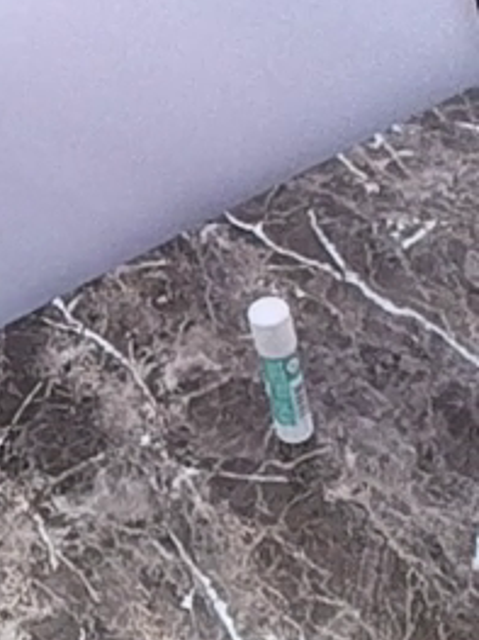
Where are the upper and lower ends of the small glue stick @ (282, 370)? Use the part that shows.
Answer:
(266, 297) and (296, 444)
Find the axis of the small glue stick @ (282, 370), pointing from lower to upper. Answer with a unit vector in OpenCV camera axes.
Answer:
(-0.19, -0.77, -0.61)
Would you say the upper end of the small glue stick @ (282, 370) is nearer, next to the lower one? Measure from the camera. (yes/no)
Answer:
yes
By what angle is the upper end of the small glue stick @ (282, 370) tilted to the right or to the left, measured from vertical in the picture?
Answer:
left by 12 deg
